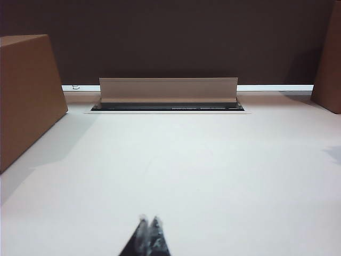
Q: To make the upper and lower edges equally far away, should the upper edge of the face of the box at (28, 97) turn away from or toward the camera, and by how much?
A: Turn it 4 degrees toward the camera
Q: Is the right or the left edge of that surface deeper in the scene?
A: The right edge
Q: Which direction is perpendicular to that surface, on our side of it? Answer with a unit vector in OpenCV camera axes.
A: (1.00, 0.00, -0.07)
